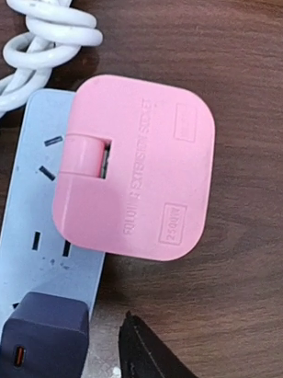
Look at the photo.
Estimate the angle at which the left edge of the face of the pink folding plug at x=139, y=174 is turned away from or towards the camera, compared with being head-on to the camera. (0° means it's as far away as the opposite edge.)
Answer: Towards the camera by 6°.
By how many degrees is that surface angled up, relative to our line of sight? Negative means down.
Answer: 7
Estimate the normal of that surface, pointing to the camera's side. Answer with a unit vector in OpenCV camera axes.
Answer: x=0.12, y=-0.07, z=-0.99
